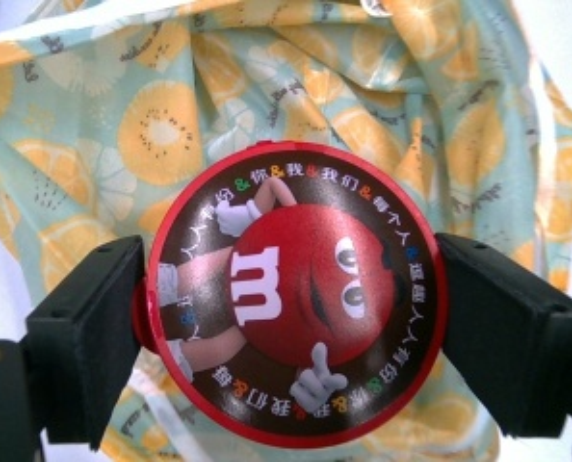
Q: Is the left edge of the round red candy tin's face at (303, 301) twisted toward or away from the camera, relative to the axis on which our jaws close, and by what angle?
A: 1 degree toward.
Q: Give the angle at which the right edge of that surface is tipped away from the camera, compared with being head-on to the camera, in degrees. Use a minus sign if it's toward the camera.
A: 9
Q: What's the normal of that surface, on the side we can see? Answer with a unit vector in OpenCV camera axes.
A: x=0.11, y=-0.12, z=-0.99
